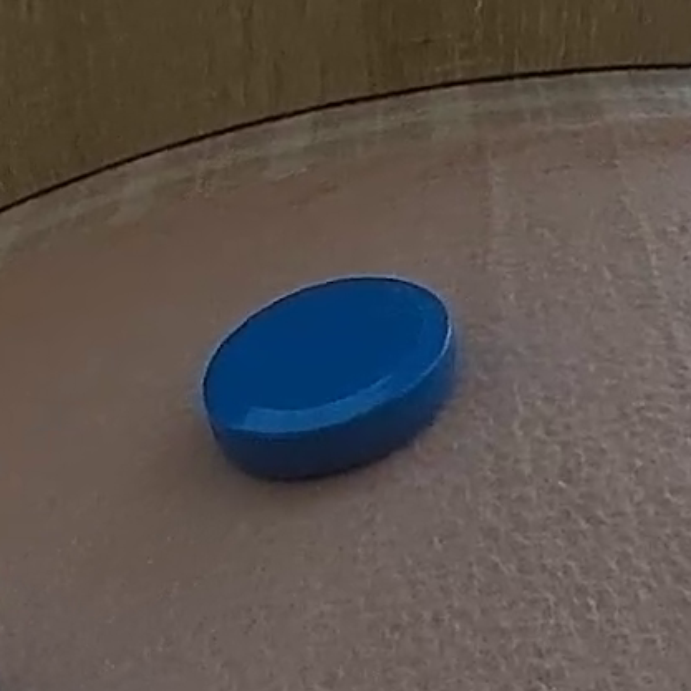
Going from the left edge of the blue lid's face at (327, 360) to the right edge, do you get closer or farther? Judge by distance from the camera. closer
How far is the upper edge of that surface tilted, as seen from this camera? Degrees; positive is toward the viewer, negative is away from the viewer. -51
